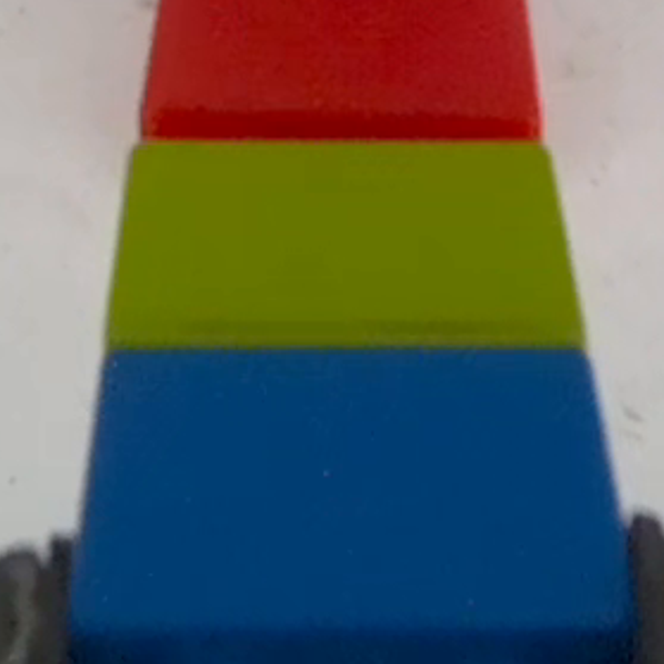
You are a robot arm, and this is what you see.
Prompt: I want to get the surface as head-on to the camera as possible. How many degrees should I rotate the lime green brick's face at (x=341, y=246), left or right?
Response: 0°.

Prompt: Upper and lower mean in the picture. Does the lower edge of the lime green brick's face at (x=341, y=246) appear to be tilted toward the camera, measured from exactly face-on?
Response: Yes.

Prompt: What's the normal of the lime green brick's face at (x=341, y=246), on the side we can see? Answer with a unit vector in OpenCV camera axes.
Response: x=0.00, y=-0.71, z=-0.71

